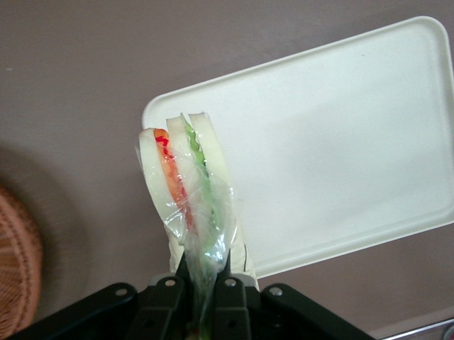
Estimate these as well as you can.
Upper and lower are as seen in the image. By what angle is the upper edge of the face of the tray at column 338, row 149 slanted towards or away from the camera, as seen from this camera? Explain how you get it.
Normal (right, down, forward): [0.01, 0.16, -0.99]
Result: towards by 6 degrees
